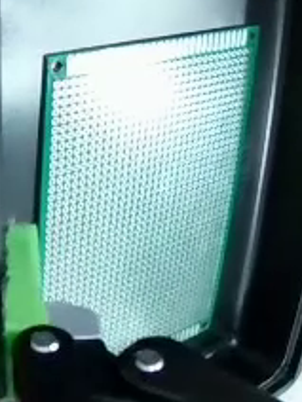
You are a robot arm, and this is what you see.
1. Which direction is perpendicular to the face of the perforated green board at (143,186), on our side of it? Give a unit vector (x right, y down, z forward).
(0.56, 0.48, -0.67)
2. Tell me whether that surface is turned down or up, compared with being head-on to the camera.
down
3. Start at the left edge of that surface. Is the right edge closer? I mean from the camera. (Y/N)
N
